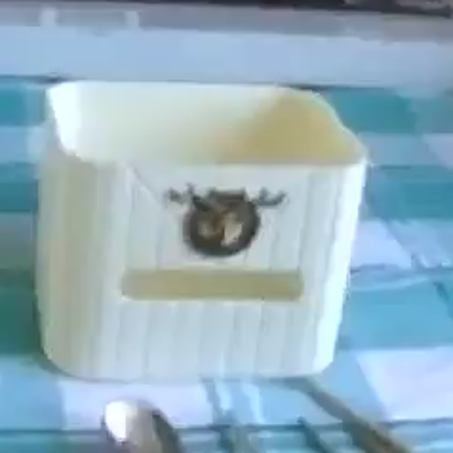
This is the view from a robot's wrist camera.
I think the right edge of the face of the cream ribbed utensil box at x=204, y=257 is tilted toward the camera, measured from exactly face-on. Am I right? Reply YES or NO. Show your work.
Normal (right, down, forward): [0.20, 0.44, -0.88]
Result: NO
